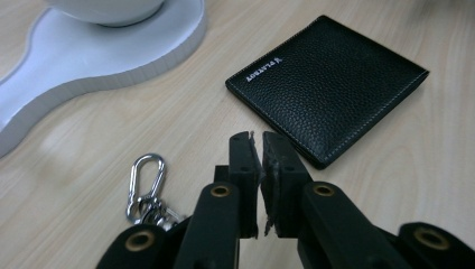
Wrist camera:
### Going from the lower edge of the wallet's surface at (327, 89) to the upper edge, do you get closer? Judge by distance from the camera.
no

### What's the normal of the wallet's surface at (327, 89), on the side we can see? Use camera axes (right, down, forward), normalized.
x=-0.10, y=-0.52, z=-0.85

